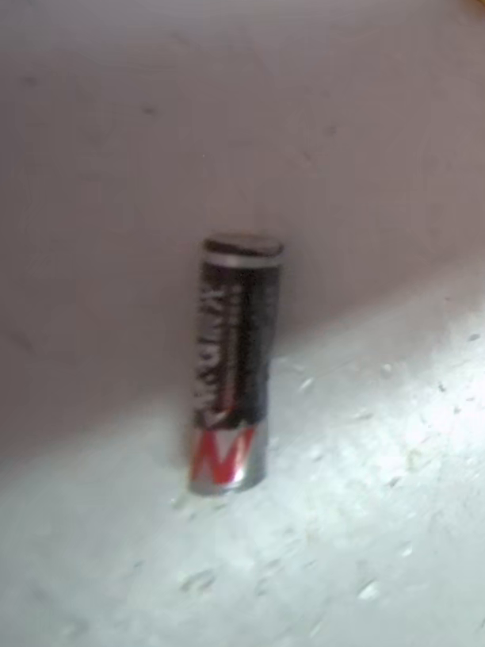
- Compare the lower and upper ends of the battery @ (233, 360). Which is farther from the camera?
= lower
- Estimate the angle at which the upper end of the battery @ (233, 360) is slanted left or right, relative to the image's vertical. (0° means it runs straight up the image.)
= right by 4°
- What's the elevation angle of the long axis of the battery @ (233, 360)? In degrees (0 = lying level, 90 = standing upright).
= 1°
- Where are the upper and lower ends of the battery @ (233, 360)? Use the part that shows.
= (242, 234) and (224, 493)
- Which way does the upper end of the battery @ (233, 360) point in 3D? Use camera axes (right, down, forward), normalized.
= x=0.02, y=-0.96, z=-0.28
